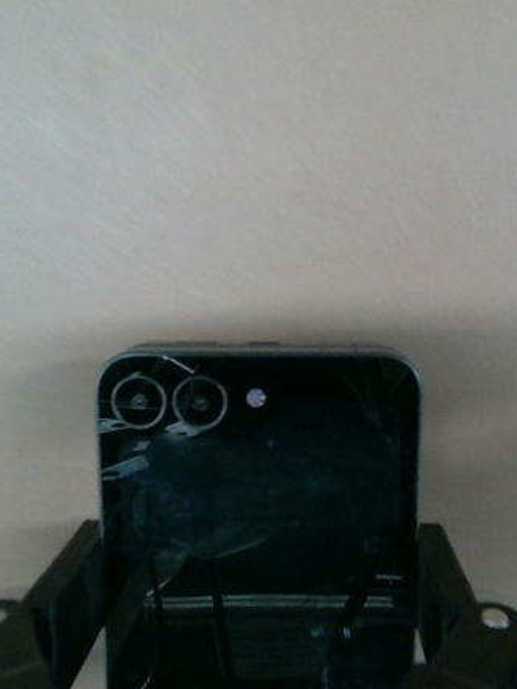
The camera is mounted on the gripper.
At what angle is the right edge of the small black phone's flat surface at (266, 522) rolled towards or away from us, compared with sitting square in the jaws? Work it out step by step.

Normal (right, down, forward): [-0.01, 0.07, -1.00]
Line between the fingertips: [1.00, -0.02, -0.07]
Result: 3 degrees away.

